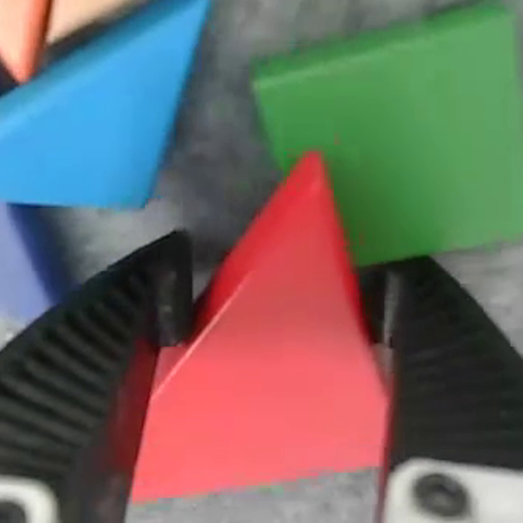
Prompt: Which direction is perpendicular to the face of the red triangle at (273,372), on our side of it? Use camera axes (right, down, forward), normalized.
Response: [0.02, 0.64, -0.77]

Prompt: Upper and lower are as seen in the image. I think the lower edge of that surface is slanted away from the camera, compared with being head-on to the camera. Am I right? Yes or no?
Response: Yes

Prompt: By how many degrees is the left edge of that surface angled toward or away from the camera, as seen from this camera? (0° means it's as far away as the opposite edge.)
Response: 3 deg toward

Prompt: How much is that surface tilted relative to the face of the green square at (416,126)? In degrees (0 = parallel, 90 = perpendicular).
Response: 2 deg

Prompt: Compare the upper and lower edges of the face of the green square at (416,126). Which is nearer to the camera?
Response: Upper

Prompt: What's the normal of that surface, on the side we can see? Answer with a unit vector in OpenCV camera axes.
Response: [0.01, 0.61, -0.79]

